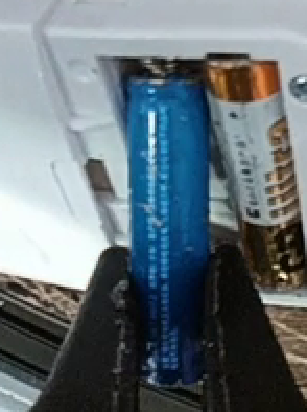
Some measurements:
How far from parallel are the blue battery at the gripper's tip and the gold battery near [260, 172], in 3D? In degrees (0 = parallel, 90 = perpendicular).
30 degrees
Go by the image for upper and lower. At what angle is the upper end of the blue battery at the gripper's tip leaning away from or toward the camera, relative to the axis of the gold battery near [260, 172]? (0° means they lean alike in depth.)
26 degrees away from the camera
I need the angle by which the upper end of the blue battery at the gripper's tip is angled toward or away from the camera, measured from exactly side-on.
22 degrees toward the camera
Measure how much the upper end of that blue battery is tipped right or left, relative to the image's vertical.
2 degrees left
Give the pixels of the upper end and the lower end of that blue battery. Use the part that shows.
[165, 61] and [173, 385]
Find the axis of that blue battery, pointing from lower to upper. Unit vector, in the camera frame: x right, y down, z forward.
(-0.03, -0.94, -0.34)
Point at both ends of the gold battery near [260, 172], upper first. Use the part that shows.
[233, 54] and [285, 291]
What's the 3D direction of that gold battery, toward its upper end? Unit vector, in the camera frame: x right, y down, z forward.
(-0.24, -0.65, -0.72)
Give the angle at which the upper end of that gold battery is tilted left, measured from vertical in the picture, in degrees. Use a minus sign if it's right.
12
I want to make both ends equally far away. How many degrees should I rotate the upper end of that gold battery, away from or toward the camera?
turn it 47 degrees away from the camera
